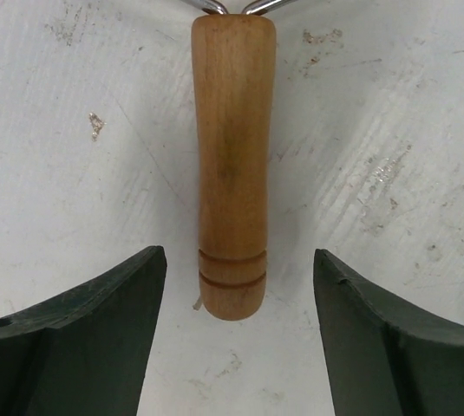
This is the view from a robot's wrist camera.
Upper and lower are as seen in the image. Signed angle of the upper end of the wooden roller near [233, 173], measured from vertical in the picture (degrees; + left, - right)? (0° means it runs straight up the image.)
-1
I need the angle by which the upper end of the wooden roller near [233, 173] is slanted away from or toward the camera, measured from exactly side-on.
17° toward the camera
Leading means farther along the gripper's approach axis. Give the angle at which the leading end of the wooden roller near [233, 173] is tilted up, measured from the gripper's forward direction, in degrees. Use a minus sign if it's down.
60
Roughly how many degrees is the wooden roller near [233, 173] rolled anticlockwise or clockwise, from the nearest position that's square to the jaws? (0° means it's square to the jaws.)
2° clockwise
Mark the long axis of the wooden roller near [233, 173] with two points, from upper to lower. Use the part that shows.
[235, 14] and [231, 320]
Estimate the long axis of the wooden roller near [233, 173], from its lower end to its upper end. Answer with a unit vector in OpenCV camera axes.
[0.01, -0.94, -0.34]
